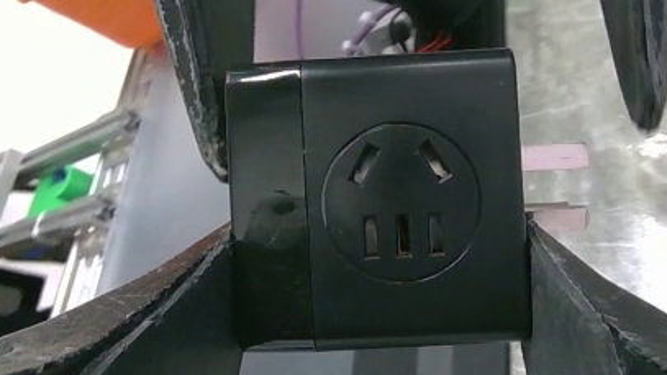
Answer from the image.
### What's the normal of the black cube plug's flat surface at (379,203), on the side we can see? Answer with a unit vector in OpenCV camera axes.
[-0.17, 0.00, -0.99]

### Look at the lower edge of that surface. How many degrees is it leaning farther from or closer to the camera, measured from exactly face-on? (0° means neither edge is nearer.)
1 deg farther

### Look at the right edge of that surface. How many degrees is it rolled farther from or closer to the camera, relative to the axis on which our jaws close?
2 deg closer

